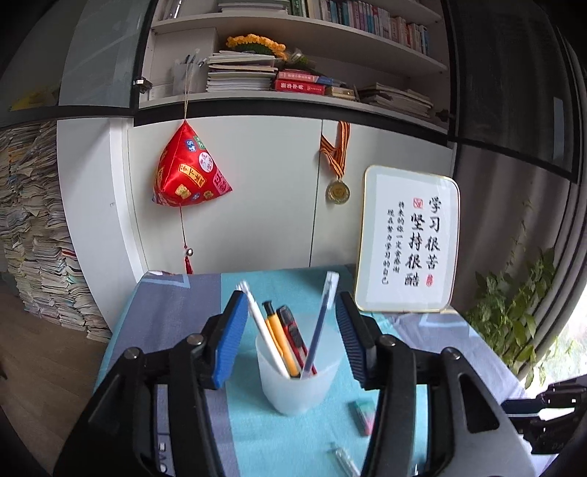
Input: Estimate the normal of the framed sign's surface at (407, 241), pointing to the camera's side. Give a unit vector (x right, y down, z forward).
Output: x=-0.07, y=-0.01, z=-1.00
